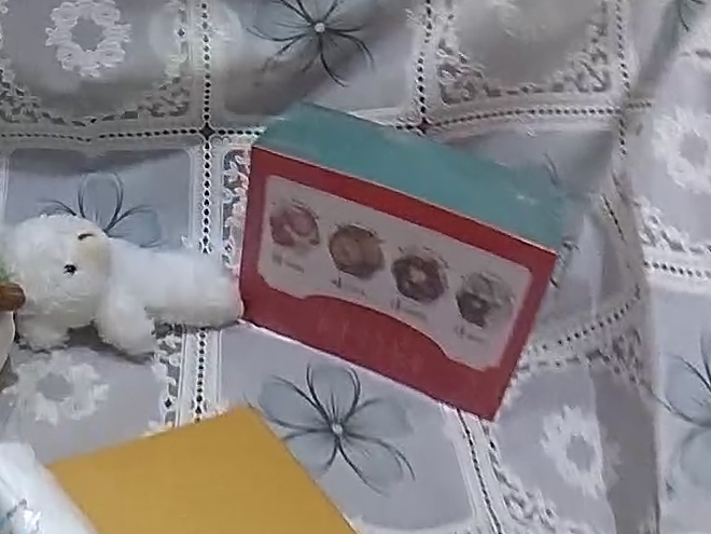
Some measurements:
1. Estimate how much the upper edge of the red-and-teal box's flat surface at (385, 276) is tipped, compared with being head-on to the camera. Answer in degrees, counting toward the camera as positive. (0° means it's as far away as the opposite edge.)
29
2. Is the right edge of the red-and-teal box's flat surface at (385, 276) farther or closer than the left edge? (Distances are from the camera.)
Closer
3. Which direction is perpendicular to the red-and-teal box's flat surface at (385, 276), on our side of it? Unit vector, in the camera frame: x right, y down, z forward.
[-0.30, 0.46, -0.84]
